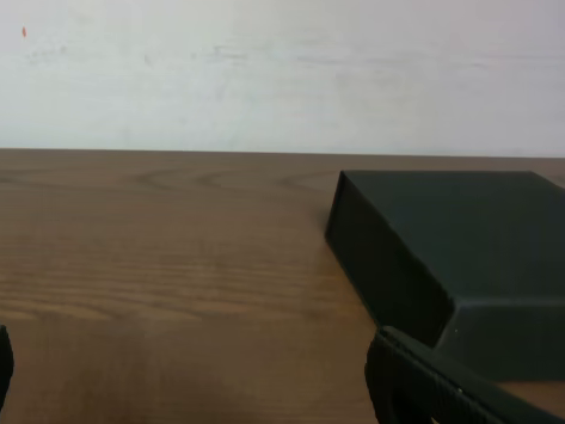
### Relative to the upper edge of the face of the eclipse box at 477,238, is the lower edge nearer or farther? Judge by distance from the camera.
nearer

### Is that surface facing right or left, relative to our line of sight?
right

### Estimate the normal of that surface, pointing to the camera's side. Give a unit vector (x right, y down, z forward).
x=0.16, y=-0.84, z=-0.52

